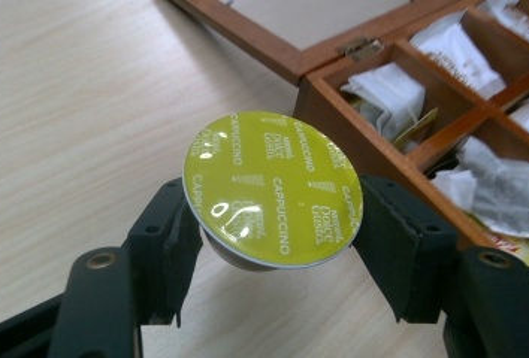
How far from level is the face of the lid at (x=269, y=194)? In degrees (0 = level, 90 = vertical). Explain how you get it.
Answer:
Normal (right, down, forward): [0.16, -0.55, -0.82]
Up: [0.10, -0.50, -0.86]
Result: 5 deg
